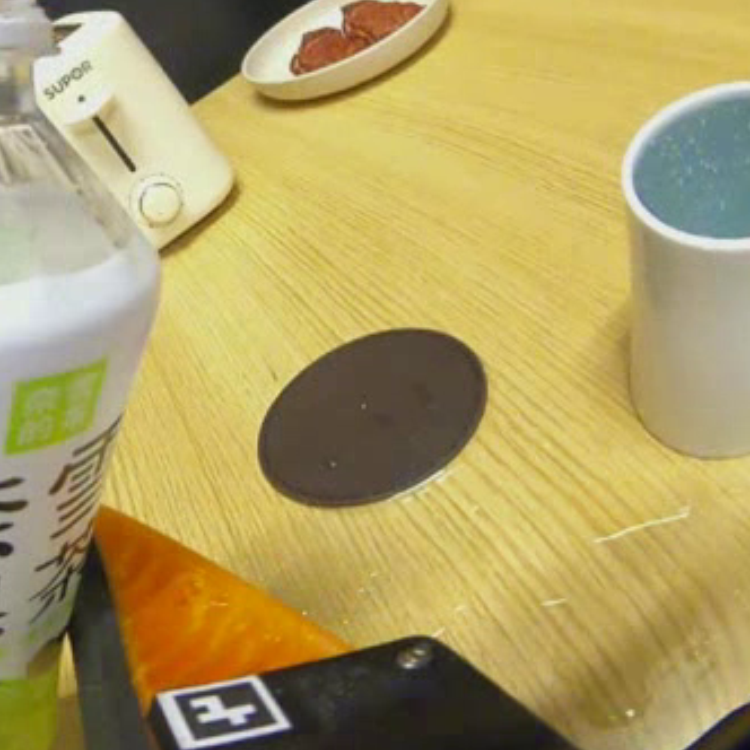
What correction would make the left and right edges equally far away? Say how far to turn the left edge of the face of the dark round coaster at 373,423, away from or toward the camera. turn it 19 deg toward the camera
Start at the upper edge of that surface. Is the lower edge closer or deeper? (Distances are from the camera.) closer
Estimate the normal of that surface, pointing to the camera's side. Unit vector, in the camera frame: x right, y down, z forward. (-0.28, -0.63, -0.72)
